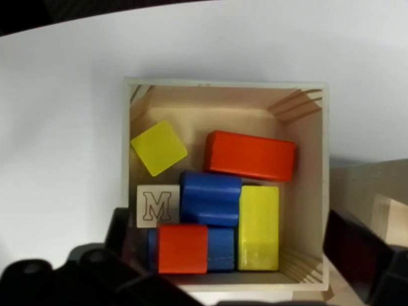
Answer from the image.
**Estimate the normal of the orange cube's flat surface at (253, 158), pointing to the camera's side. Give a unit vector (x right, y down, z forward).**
(0.18, -0.06, -0.98)

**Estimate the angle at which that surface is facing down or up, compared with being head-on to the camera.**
up by 3 deg

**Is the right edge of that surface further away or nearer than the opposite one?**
further away

